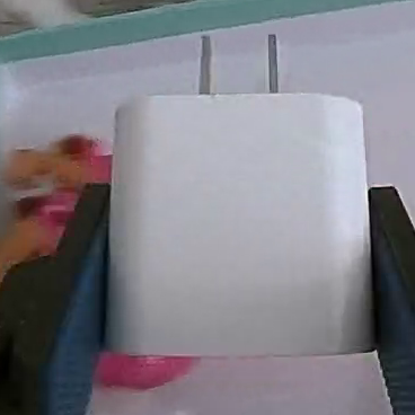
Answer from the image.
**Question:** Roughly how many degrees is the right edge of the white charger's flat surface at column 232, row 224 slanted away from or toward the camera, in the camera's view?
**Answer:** 5° toward the camera.

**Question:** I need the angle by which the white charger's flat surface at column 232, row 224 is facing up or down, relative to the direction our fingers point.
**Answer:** 38° up.

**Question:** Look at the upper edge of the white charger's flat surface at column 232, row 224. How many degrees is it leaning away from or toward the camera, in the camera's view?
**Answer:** 7° away from the camera.

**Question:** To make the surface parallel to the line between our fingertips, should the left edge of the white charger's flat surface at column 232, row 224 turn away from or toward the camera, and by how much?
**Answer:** Turn it 5° toward the camera.

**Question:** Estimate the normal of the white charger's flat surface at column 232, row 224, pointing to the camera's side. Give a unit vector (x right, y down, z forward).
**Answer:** (-0.12, -0.14, -0.98)

